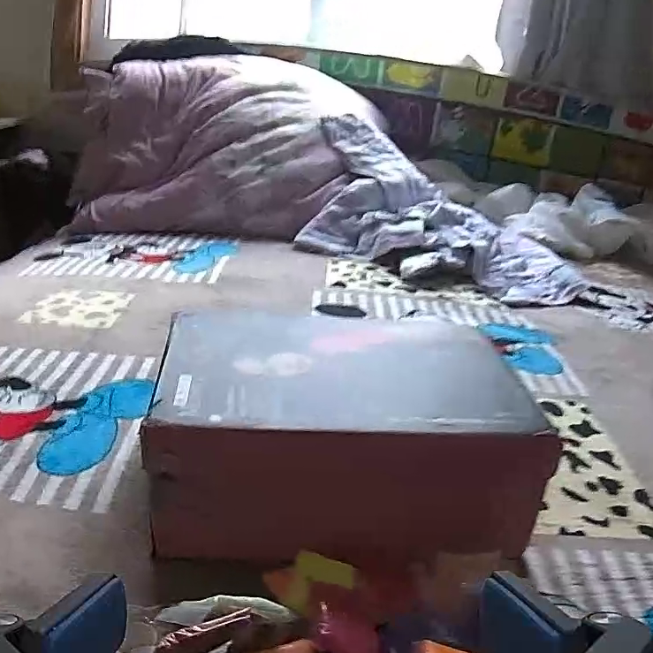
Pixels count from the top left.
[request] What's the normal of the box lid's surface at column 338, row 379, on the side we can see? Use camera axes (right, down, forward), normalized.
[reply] (0.09, -0.93, -0.36)
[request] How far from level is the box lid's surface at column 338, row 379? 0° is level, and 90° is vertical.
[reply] 0 deg.
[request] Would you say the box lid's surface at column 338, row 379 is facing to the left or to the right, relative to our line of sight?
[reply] Right.
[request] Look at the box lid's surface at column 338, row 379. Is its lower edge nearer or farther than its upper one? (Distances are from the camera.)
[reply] Nearer.
